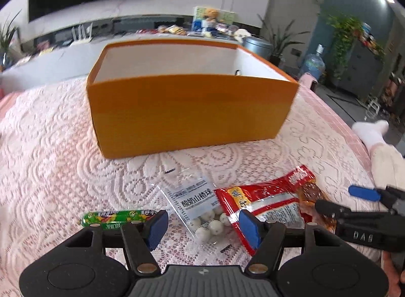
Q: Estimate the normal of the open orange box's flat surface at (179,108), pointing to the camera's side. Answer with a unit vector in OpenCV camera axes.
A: (0.32, 0.69, -0.65)
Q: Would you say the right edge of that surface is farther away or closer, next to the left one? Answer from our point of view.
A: Farther away.
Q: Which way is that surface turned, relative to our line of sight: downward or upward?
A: Down.
